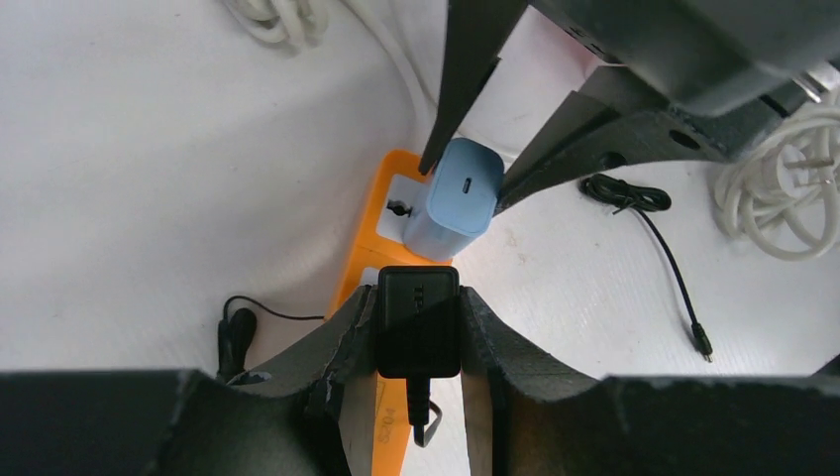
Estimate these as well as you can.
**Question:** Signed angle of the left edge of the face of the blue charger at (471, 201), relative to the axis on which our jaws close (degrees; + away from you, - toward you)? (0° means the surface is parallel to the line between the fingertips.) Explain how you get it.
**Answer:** Normal (right, down, forward): x=0.20, y=-0.23, z=-0.95
Line between the fingertips: x=1.00, y=0.00, z=-0.02
Result: -13

